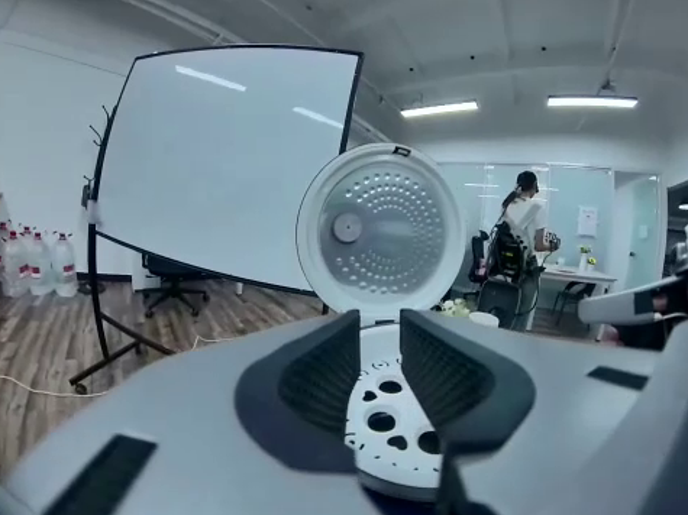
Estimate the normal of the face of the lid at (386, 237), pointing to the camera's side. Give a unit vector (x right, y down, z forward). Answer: (0.21, 0.16, -0.97)
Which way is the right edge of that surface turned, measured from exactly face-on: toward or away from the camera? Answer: Away.
